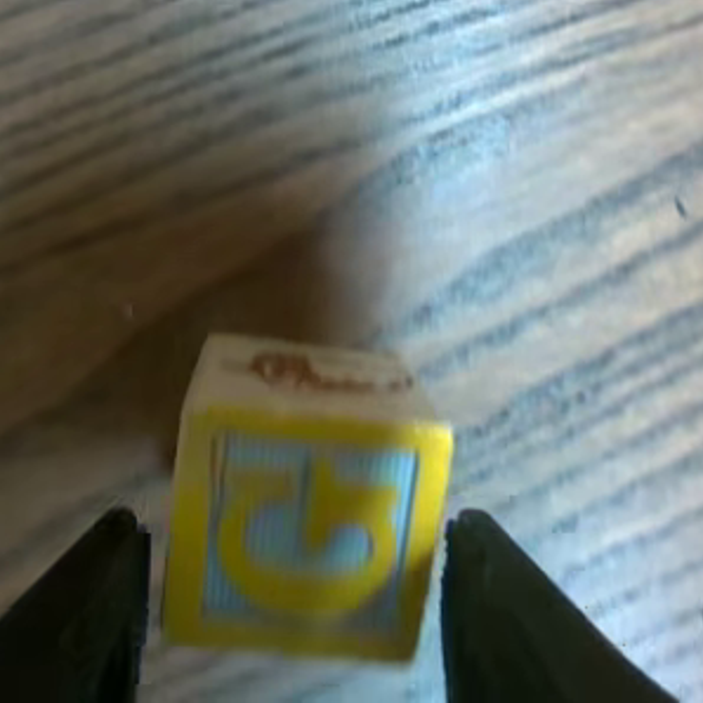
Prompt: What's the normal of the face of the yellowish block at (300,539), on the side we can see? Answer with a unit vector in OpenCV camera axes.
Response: (0.12, 0.19, -0.97)

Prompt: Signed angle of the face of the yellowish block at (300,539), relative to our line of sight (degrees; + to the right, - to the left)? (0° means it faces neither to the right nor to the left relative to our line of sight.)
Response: 3

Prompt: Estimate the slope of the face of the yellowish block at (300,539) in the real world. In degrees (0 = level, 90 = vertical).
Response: 3 degrees

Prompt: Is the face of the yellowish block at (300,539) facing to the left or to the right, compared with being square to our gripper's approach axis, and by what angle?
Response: 2 degrees right

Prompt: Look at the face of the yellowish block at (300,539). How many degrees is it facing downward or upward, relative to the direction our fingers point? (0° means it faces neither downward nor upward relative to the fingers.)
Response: 20 degrees up

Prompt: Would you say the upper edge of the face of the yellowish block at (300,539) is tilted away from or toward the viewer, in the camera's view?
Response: Toward

